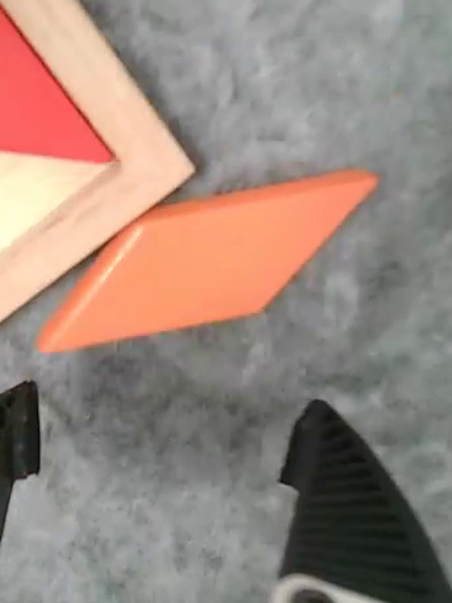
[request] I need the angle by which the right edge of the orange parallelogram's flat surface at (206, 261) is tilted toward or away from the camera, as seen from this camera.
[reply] Away by 19 degrees
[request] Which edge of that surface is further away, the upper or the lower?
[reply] Lower
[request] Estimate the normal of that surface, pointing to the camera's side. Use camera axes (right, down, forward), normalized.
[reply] [0.31, 0.50, -0.81]
